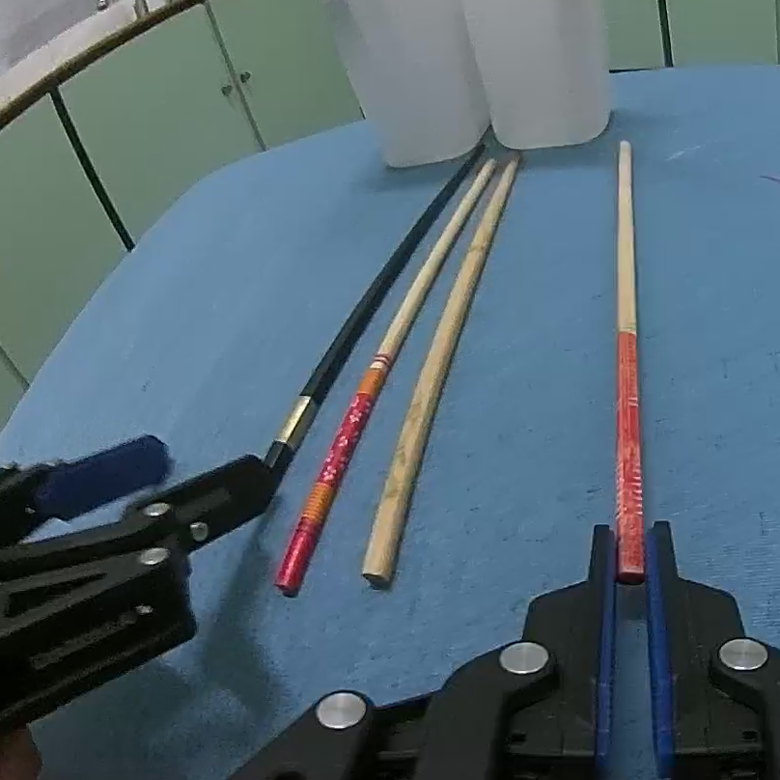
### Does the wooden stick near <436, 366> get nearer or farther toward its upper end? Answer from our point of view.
Farther

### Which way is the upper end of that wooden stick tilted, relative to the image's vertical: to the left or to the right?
To the right

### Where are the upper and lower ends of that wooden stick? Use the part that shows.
<517, 154> and <373, 584>

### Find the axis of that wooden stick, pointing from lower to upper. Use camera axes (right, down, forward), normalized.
x=0.28, y=-0.73, z=0.63

